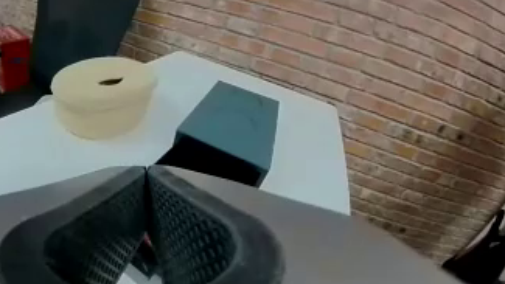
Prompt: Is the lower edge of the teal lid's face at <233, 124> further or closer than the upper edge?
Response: Closer

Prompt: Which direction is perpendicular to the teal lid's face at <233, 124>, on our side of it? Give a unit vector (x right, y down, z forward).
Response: (0.33, -0.76, -0.56)

